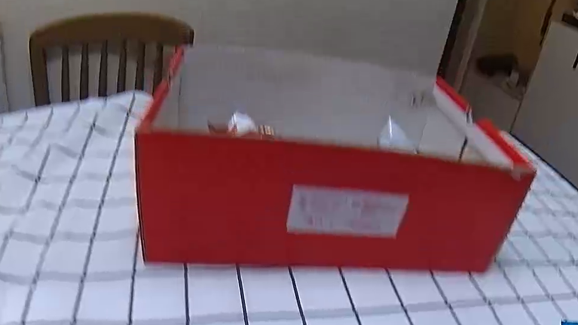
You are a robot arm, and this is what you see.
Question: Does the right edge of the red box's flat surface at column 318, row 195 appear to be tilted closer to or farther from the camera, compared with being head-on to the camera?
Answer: farther from the camera

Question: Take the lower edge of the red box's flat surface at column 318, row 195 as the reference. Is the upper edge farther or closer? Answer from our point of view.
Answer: closer

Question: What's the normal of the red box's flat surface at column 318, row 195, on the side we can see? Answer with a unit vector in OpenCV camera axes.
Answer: (0.08, 0.52, -0.85)

